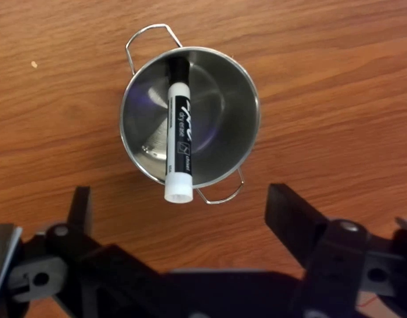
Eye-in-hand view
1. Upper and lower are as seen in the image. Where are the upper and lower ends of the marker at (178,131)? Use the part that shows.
(179,57) and (177,203)
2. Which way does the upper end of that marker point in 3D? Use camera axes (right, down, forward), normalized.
[-0.02, -0.86, 0.51]
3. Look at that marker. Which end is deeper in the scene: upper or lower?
Upper.
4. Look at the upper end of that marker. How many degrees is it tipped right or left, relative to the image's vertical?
1 degree right.
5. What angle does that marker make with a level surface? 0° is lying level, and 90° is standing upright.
44 degrees.
